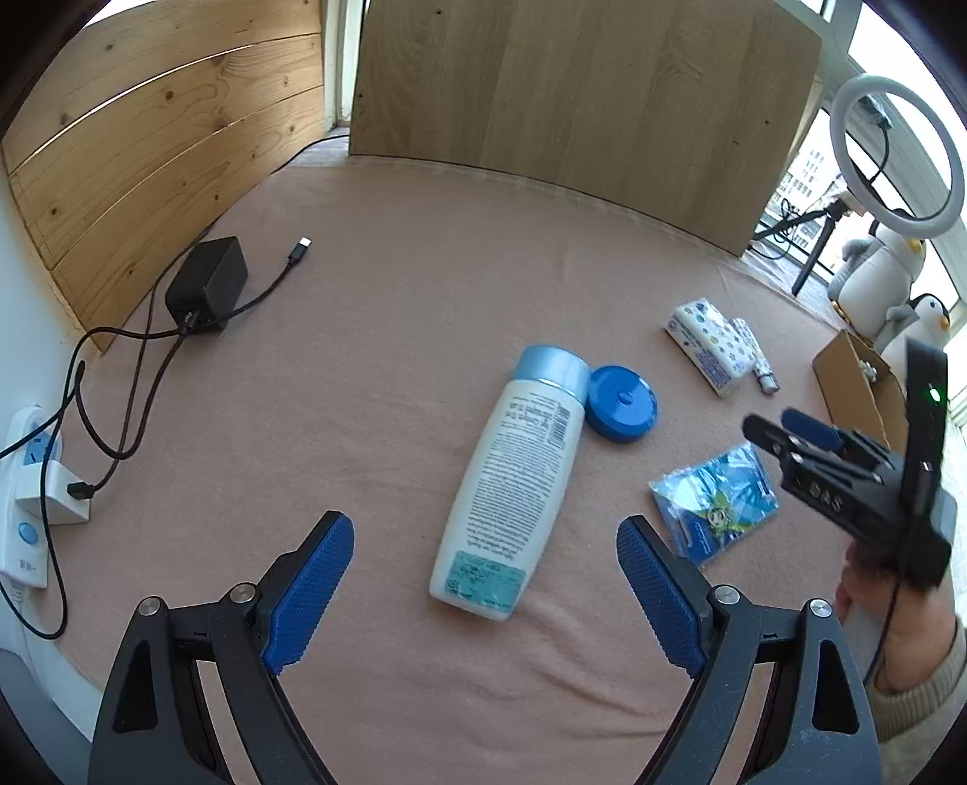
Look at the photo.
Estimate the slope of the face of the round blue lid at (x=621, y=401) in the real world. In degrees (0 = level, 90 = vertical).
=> 2°
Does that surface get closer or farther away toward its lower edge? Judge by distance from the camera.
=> closer
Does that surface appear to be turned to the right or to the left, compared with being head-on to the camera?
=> to the right
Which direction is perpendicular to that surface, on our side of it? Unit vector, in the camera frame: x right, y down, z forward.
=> [0.14, -0.53, -0.84]
